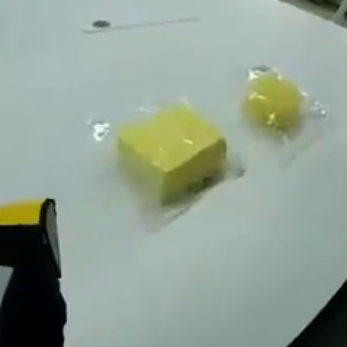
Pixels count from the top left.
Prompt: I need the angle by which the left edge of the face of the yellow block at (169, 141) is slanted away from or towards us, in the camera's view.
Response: 4 degrees towards.

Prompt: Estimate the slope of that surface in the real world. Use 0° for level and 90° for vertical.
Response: 3 degrees.

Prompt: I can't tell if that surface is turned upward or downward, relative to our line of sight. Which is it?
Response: Up.

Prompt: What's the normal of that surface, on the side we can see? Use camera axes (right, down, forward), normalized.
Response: (0.04, -0.70, -0.71)

